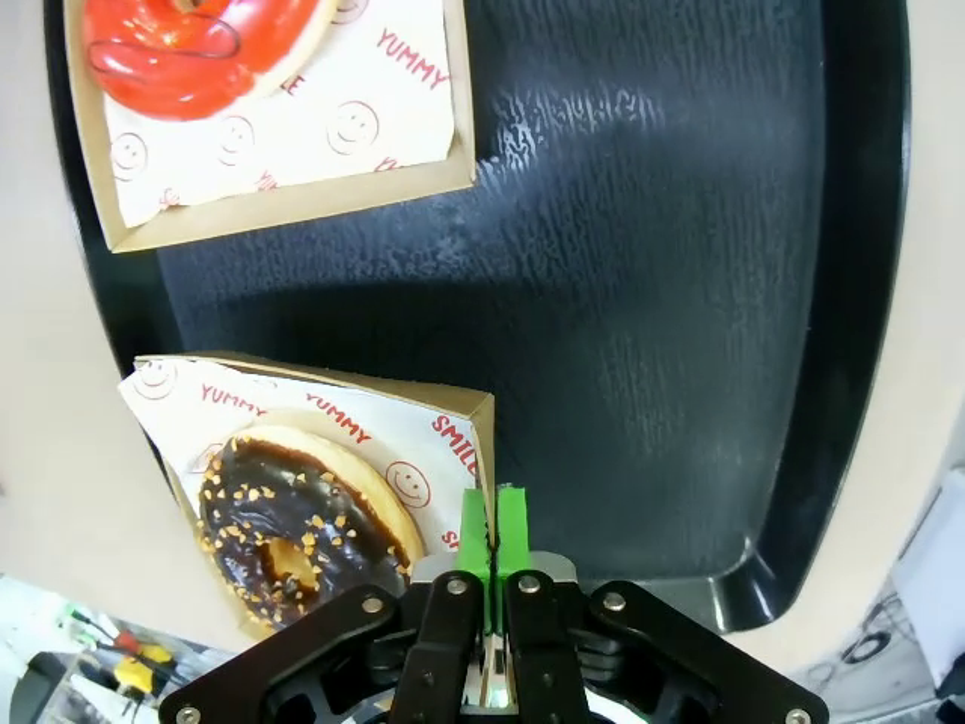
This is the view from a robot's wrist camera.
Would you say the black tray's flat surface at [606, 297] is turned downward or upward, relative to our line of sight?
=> down
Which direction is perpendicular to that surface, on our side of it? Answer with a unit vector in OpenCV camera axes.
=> x=-0.12, y=0.47, z=-0.88
